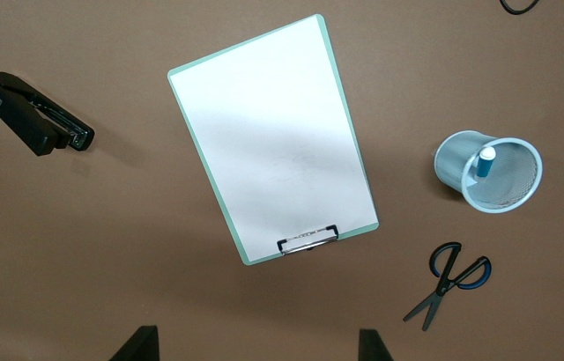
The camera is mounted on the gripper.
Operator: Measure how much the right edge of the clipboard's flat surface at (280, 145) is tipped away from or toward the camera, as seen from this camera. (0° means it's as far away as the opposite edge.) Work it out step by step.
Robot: Normal (right, down, forward): x=-0.06, y=0.22, z=-0.97
Result: toward by 4 degrees
